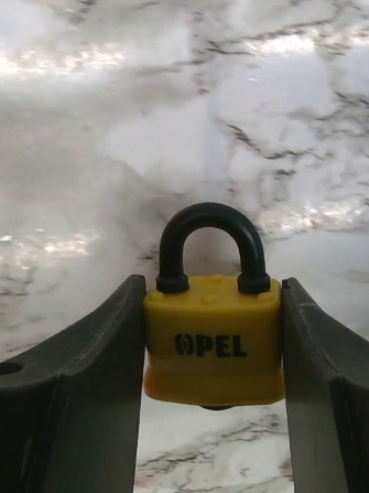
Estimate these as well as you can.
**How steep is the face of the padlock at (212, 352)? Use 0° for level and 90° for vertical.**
12°.

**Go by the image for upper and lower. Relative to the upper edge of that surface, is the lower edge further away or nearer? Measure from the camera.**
Further away.

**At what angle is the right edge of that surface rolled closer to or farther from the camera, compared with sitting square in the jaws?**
4° closer to the camera.

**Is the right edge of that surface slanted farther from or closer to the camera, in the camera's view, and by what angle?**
8° closer to the camera.

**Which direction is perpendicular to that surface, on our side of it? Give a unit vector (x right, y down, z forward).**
x=-0.18, y=0.32, z=-0.93

